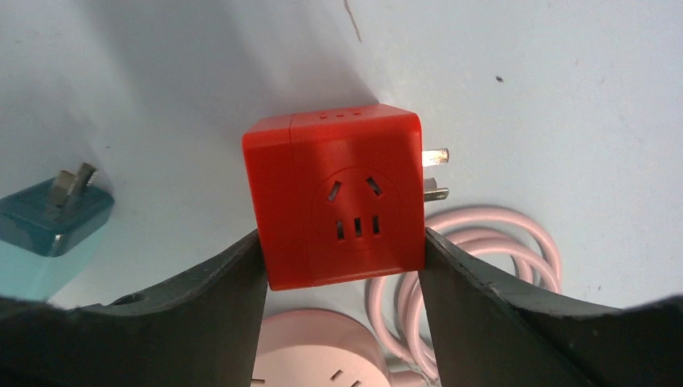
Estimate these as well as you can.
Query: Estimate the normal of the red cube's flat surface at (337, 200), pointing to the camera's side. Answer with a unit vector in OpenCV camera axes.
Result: [0.08, 0.25, -0.96]
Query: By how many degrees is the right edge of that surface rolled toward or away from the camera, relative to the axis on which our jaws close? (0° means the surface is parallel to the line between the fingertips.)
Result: 5° away from the camera
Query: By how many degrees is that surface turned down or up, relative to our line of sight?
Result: 16° down
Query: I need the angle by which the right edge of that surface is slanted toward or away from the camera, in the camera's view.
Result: 4° away from the camera
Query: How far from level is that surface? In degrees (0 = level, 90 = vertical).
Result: 3°
